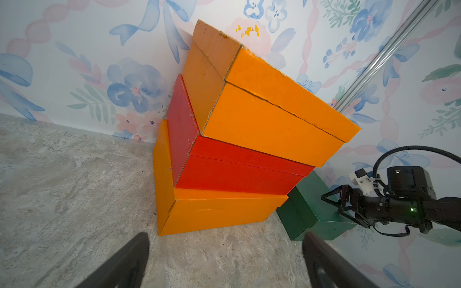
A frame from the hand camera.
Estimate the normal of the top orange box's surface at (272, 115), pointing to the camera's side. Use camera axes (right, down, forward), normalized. [0.30, 0.66, -0.69]
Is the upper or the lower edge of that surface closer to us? upper
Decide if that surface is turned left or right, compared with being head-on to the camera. right
